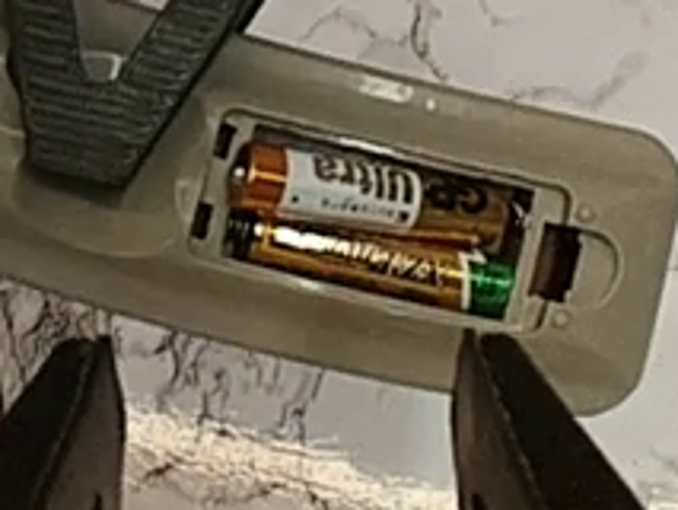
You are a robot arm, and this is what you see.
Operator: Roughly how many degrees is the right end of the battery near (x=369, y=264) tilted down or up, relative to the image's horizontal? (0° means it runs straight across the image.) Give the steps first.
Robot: Ends: right (x=513, y=290); left (x=226, y=233)
Result: 11 degrees down
